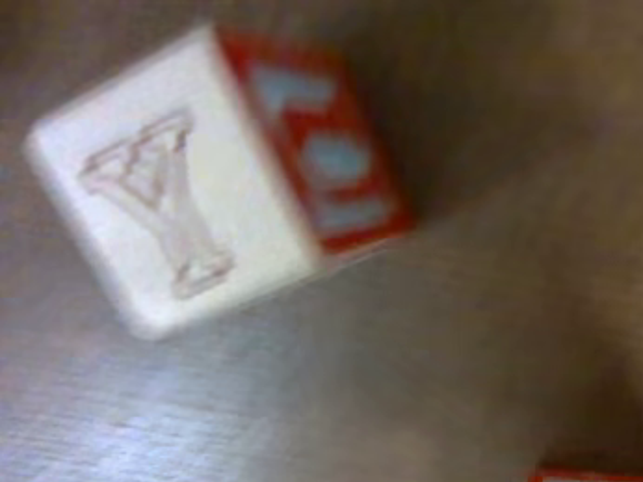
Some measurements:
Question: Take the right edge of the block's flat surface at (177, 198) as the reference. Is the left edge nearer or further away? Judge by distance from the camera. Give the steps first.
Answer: Normal (right, down, forward): x=-0.49, y=0.19, z=-0.85
Result: further away

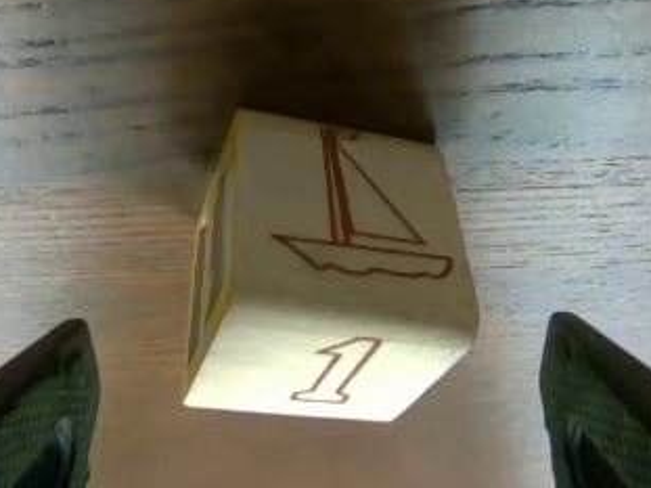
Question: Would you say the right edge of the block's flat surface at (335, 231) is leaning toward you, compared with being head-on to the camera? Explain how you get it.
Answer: Normal (right, down, forward): x=0.36, y=-0.55, z=-0.76
Result: no

